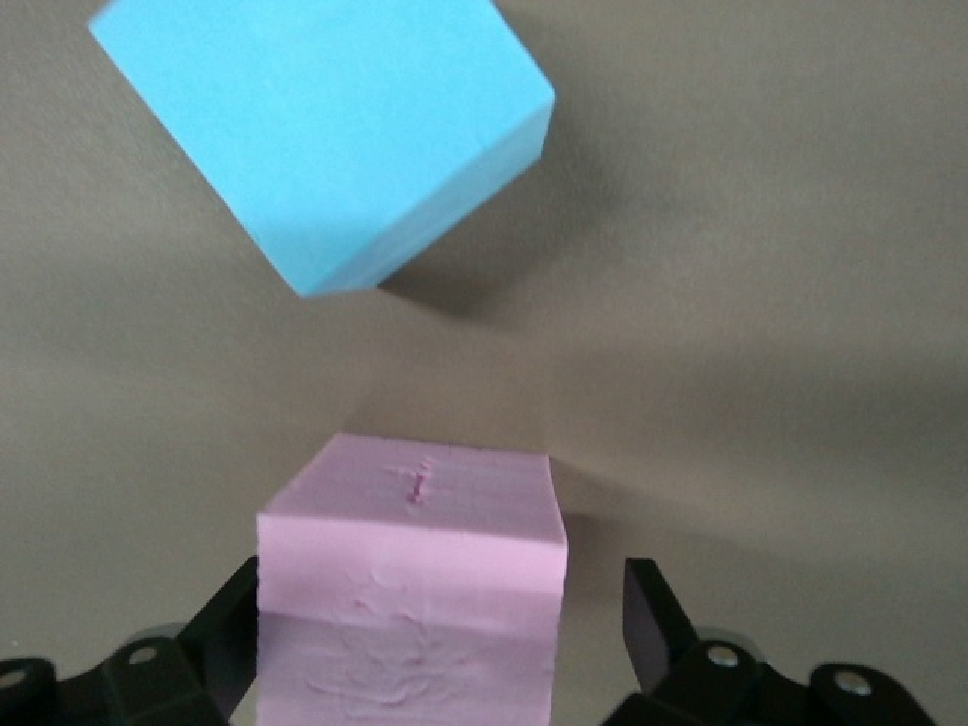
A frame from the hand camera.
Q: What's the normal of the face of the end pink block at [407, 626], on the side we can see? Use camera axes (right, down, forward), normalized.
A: x=-0.04, y=0.12, z=-0.99
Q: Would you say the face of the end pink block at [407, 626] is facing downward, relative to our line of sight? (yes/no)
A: yes
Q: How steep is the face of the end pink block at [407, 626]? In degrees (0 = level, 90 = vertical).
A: 3°
